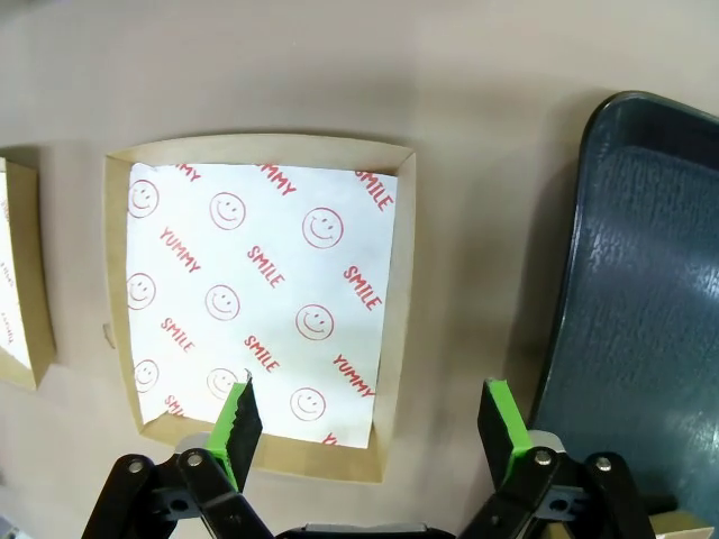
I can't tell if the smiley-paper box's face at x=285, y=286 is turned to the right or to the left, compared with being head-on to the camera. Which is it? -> Left.
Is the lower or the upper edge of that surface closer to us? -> Upper.
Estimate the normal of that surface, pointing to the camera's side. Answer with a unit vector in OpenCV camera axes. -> (-0.11, 0.25, -0.96)
